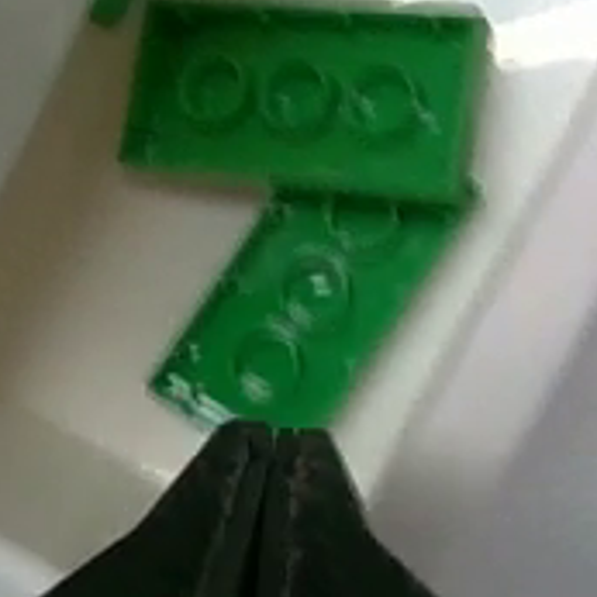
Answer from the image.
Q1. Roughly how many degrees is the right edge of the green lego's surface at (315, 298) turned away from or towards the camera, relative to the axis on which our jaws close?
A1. 10 degrees towards

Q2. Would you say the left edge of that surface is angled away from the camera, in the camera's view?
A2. yes

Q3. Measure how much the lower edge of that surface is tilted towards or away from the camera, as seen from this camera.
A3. 10 degrees towards

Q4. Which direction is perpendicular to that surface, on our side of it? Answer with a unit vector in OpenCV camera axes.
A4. [-0.21, -0.17, -0.96]

